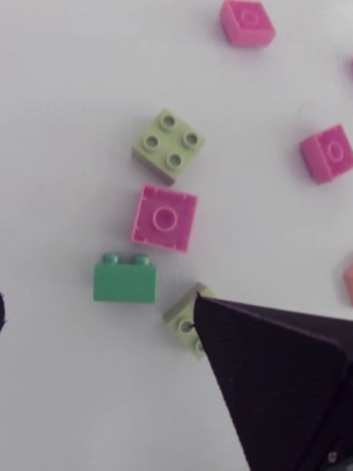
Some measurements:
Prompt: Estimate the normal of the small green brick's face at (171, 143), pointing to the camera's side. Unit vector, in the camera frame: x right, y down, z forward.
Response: x=0.18, y=0.00, z=-0.98

